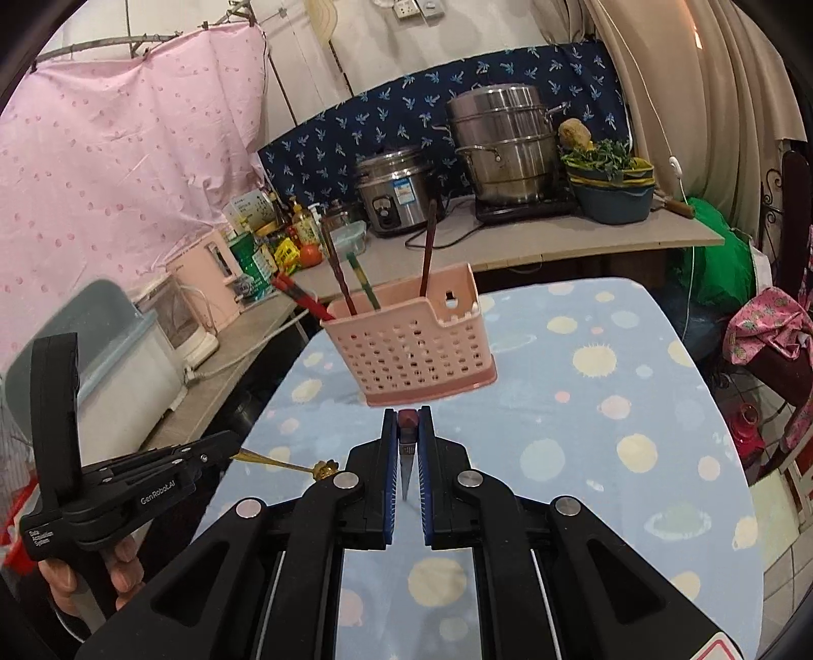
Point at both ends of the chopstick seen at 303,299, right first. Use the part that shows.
332,321 and 275,276
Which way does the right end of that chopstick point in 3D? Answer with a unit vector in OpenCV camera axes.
(0.58, 0.54, 0.62)
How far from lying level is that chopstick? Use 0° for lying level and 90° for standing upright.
69 degrees
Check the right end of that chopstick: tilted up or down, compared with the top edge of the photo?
Down
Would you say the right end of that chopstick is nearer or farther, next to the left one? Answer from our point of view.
Farther
